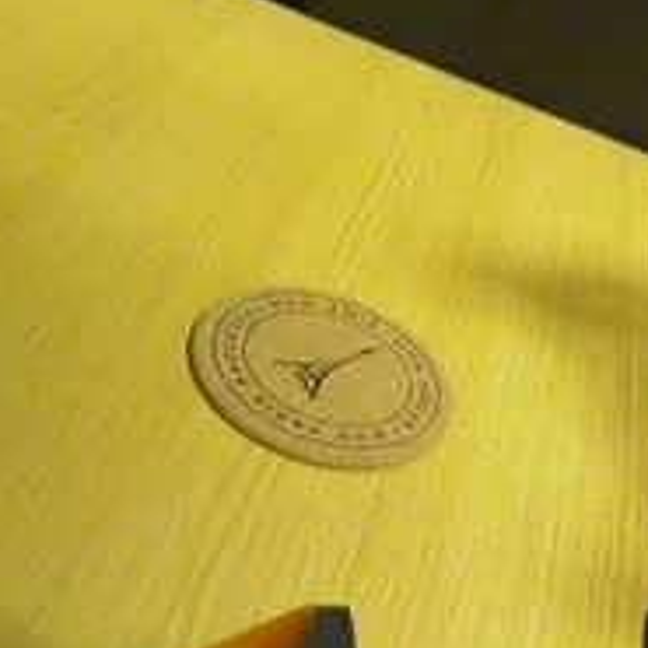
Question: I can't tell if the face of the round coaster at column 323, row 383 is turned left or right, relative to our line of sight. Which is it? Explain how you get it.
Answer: Normal (right, down, forward): [0.32, -0.72, -0.62]
Result: right

